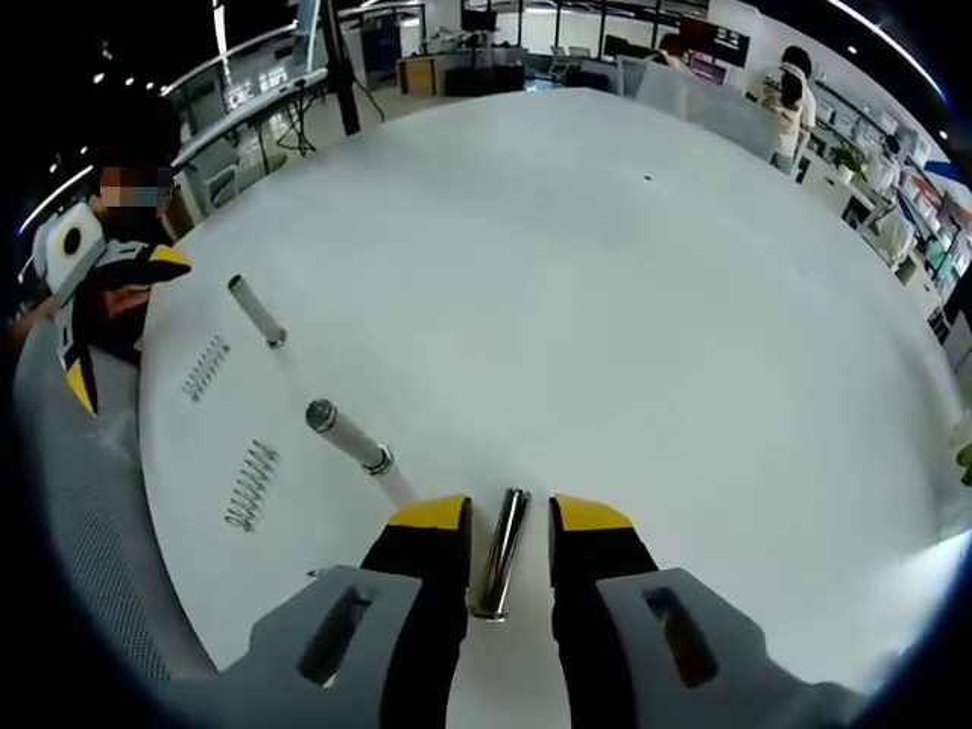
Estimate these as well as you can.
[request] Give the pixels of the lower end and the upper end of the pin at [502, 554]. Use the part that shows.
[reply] [487, 619] and [516, 488]
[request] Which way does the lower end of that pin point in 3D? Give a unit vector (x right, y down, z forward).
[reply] x=-0.22, y=0.84, z=-0.50
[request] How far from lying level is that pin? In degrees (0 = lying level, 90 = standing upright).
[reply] 1 deg.
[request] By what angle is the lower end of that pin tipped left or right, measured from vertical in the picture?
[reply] Left by 12 deg.
